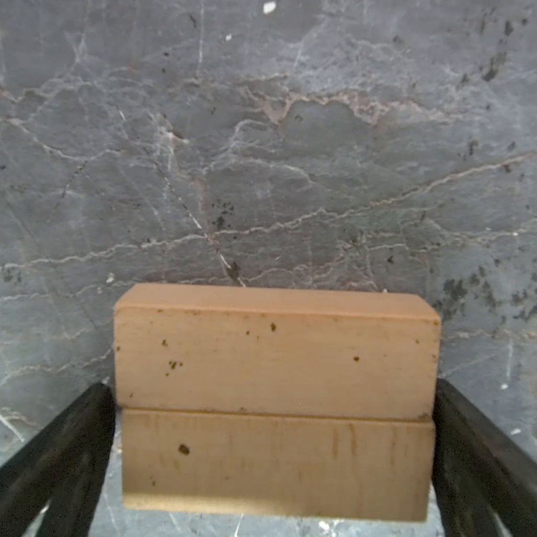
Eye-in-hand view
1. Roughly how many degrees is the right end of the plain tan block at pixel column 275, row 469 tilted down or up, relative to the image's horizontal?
1 degree down
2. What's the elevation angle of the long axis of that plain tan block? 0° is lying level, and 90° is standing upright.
0 degrees
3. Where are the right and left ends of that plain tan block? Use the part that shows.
column 443, row 473 and column 111, row 464
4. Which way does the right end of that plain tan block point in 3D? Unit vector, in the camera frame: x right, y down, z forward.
[1.00, 0.01, -0.01]
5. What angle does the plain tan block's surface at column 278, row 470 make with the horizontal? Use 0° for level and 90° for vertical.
0 degrees
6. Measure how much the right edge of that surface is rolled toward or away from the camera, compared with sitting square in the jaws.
2 degrees toward
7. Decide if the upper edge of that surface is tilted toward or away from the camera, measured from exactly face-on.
Toward
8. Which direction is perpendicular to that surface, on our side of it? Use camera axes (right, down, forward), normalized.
[-0.01, 0.28, -0.96]
